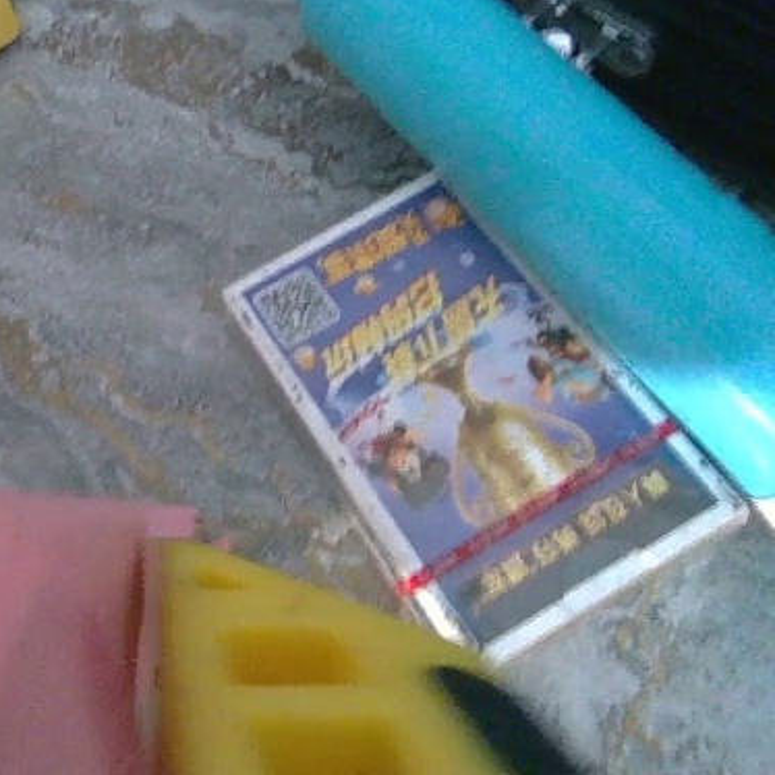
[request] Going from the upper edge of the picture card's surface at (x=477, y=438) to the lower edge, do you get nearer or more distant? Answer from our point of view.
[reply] Nearer
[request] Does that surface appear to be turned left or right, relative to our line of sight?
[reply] Right
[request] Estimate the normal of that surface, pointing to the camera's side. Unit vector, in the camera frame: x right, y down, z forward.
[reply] x=0.15, y=-0.27, z=-0.95
